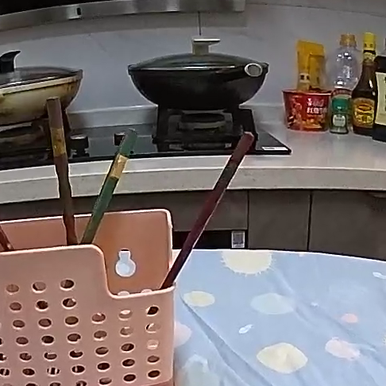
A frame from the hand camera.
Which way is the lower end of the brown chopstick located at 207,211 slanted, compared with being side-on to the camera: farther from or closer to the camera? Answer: Farther
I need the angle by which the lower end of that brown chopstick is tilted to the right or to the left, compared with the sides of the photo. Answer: 29° left
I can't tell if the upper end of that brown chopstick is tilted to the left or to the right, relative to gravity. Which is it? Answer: Right
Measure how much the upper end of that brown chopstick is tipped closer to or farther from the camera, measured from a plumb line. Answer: 8° farther
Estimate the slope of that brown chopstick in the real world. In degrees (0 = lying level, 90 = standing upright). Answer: 61°
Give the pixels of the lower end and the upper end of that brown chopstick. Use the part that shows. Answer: 163,290 and 250,132
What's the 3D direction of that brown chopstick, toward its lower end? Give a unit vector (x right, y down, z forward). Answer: (-0.47, 0.87, 0.14)
